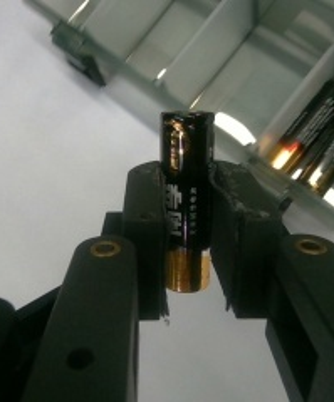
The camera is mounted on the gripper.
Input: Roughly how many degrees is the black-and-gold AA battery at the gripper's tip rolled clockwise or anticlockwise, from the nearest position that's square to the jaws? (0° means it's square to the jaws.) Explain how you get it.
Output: Ends: lower (190, 292); upper (187, 112)
Axis, upper to lower (right, down, forward): (0.03, 0.94, 0.34)
Fingers: (-0.03, -0.31, 0.95)
Result: 3 degrees anticlockwise.
